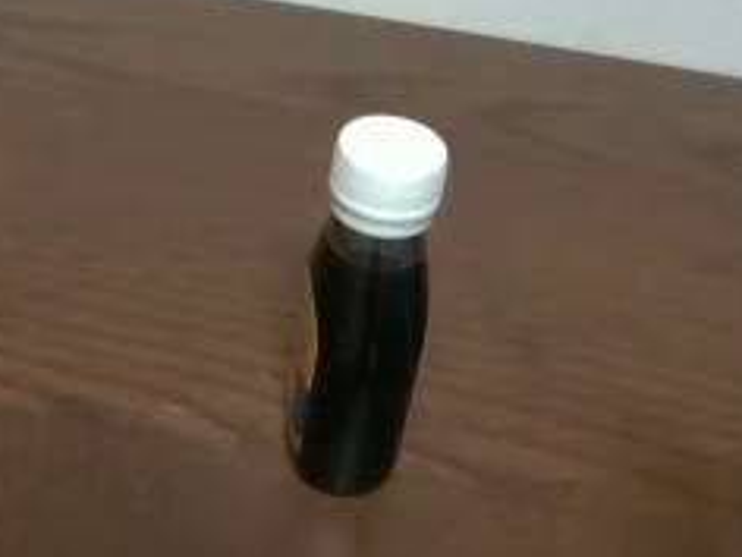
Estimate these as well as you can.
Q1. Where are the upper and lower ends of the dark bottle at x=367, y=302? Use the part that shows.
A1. x=391, y=117 and x=341, y=494

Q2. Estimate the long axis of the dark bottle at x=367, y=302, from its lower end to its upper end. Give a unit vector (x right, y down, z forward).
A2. (0.11, -0.84, -0.52)

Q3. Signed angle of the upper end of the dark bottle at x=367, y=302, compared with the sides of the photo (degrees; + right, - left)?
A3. 8

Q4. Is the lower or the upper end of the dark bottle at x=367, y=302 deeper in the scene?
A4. Lower

